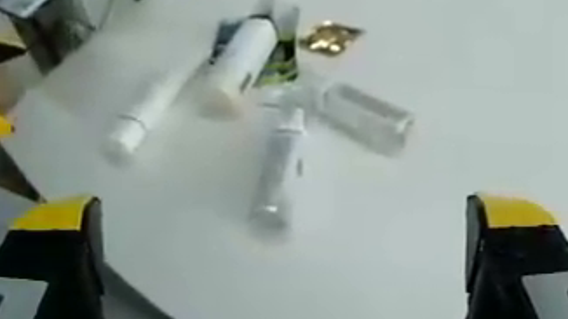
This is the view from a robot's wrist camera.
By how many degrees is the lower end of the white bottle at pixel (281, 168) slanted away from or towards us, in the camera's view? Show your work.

Ends: lower (267, 229); upper (295, 107)
Axis, upper to lower (right, down, forward): (-0.19, 0.83, -0.53)
Result: 31° towards.

